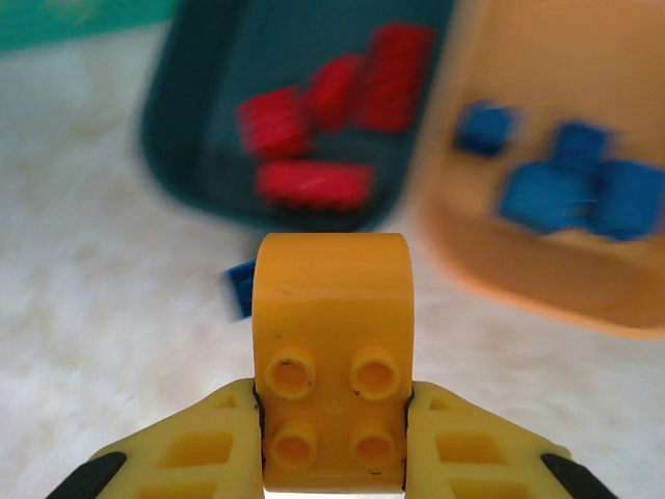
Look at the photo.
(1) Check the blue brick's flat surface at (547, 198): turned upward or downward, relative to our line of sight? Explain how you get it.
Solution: Normal (right, down, forward): x=-0.13, y=-0.09, z=-0.99
Result: Upward.
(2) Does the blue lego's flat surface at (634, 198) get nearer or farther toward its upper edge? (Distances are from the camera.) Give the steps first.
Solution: Normal (right, down, forward): x=-0.09, y=-0.11, z=-0.99
Result: Farther.
